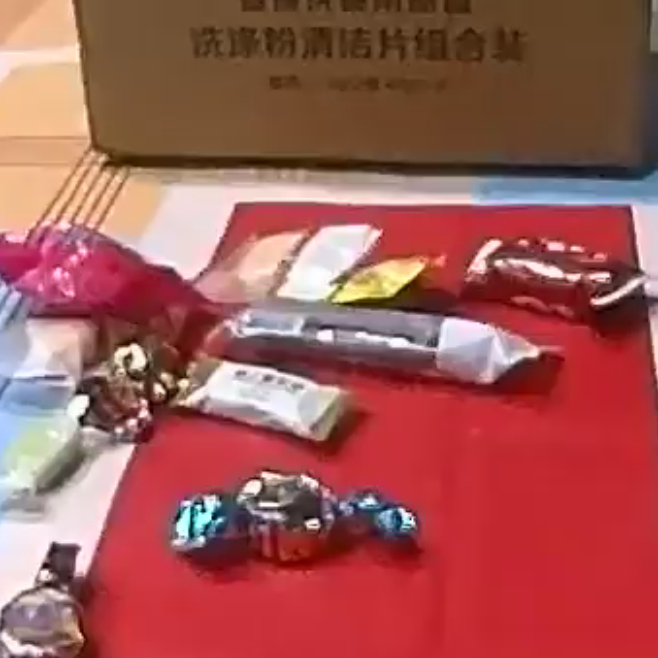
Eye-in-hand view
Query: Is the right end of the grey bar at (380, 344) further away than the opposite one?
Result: no
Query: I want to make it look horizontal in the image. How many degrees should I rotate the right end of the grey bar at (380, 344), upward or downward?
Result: turn it 6° upward
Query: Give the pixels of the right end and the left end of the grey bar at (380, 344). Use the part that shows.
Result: (551, 361) and (210, 324)
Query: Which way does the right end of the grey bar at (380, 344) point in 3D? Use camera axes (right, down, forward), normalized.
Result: [0.96, 0.10, -0.27]
